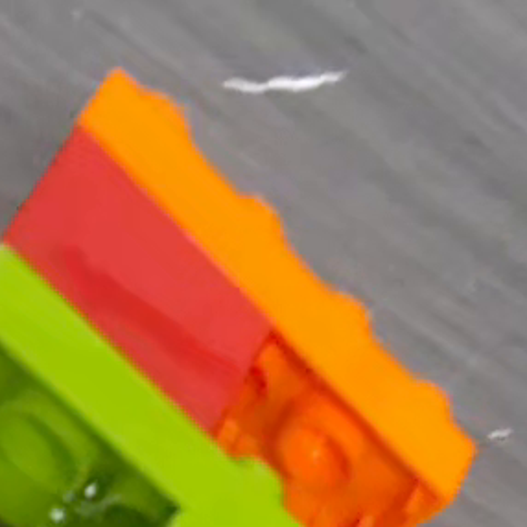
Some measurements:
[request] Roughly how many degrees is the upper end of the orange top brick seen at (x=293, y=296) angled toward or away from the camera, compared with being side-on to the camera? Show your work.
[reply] Ends: upper (x=96, y=90); lower (x=467, y=479)
Axis, lower to upper (right, down, forward): x=-0.76, y=-0.64, z=-0.11
Result: toward the camera by 8°
